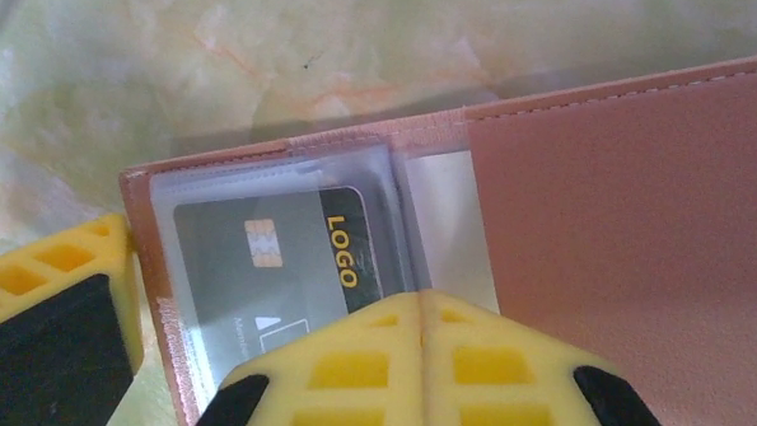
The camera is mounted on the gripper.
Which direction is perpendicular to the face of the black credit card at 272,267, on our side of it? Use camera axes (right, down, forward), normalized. [-0.46, 0.29, -0.84]
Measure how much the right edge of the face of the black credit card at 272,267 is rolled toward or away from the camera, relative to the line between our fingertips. toward by 23°
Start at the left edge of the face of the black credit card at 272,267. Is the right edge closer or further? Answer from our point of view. closer
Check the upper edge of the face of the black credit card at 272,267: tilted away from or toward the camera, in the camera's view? toward
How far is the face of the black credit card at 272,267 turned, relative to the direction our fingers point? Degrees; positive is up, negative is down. 17
